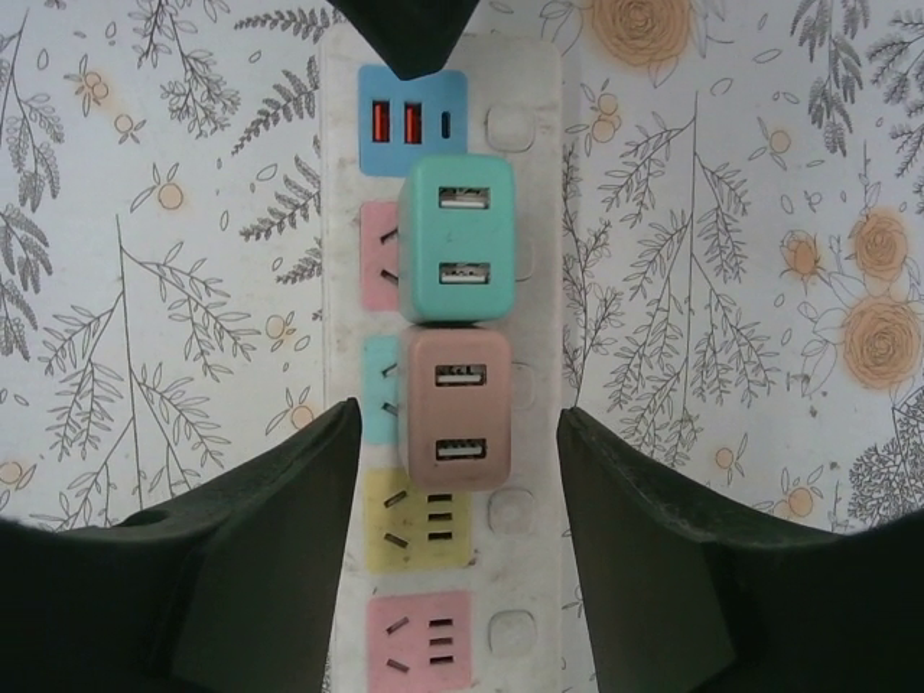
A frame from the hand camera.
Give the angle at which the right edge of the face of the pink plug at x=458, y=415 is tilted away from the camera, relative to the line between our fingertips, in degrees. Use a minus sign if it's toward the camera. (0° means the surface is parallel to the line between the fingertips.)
9
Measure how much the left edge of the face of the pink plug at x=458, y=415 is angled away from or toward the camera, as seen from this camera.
toward by 8 degrees
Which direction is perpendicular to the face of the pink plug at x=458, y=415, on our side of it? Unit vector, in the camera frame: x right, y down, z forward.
[0.14, 0.05, -0.99]
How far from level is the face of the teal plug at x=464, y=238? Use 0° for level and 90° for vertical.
2 degrees
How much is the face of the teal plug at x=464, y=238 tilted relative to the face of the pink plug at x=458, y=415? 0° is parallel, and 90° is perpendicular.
3 degrees
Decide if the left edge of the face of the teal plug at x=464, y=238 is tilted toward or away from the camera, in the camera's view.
toward
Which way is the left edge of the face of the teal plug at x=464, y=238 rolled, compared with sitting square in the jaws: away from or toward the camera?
toward
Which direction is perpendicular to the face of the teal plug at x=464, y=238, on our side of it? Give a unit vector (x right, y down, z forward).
[0.20, 0.03, -0.98]
